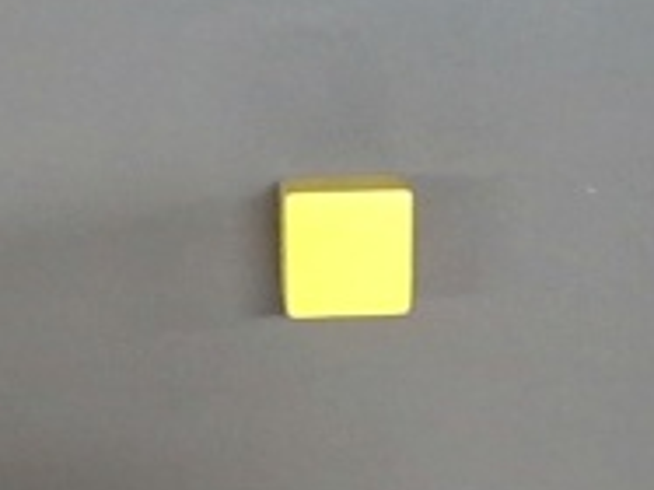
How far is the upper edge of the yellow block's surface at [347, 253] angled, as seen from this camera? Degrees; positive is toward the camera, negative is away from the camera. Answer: 8
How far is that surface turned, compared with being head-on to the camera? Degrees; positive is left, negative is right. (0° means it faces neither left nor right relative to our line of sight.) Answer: -2
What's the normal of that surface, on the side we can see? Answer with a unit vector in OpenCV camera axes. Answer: (0.02, 0.13, -0.99)
